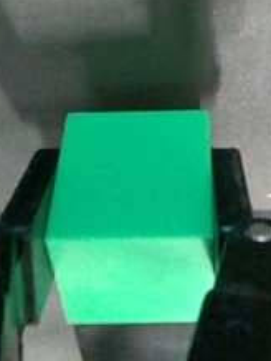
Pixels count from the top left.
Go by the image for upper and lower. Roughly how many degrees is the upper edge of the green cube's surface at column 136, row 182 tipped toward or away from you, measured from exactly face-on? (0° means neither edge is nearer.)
Away by 33°.

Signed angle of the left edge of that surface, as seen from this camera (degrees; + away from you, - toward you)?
4

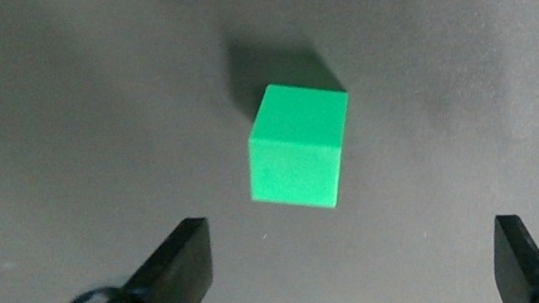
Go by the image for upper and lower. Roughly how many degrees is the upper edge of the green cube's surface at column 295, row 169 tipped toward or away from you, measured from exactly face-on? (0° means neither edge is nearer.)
Toward by 43°.

